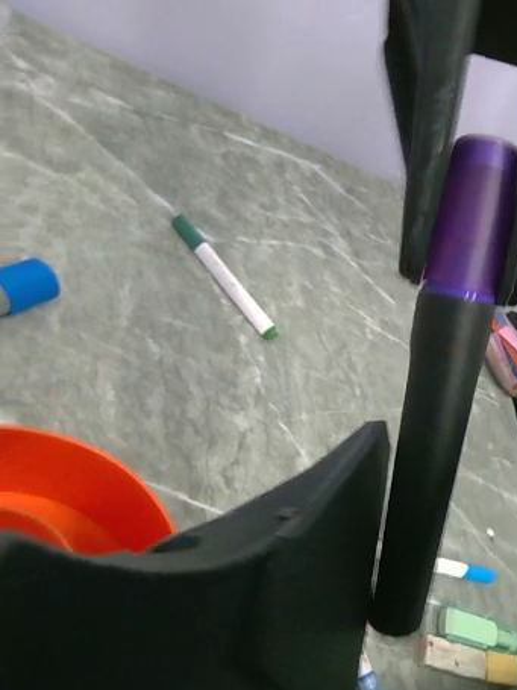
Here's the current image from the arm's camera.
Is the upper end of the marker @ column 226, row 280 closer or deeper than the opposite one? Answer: Deeper
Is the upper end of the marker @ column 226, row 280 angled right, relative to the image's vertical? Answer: No
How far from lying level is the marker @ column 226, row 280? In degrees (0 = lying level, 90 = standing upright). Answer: 2°
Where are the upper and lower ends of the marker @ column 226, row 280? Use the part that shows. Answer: column 175, row 217 and column 274, row 338
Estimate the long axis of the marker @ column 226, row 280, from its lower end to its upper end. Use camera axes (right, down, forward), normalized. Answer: x=-0.59, y=-0.76, z=0.26
